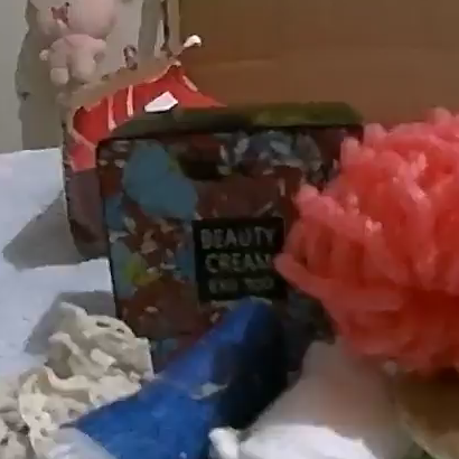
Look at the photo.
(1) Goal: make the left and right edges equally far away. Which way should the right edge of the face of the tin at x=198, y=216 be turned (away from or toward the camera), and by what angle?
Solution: turn it away from the camera by 7°
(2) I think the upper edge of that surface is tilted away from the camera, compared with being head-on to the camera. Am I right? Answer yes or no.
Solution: no
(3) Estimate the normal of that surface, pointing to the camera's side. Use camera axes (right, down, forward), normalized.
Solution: [-0.07, 0.30, -0.95]
